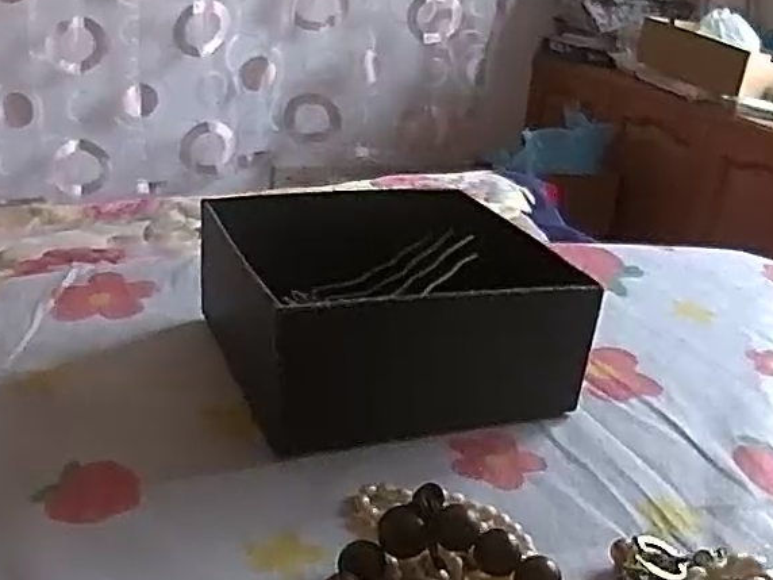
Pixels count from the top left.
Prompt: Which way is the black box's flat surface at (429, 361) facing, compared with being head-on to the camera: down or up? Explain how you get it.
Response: Normal (right, down, forward): x=0.37, y=0.40, z=-0.84
Result: down

